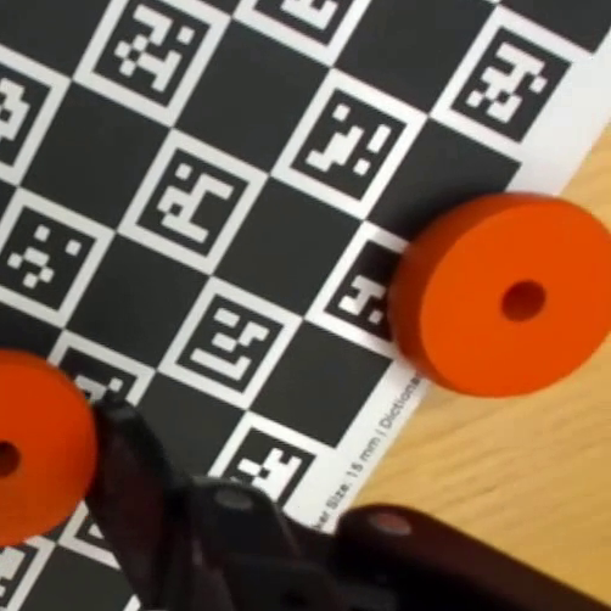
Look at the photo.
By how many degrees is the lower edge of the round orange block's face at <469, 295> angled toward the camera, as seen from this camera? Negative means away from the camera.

-16

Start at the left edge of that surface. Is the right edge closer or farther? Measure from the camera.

Farther.

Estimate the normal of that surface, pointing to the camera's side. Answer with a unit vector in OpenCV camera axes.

(0.44, 0.24, -0.87)

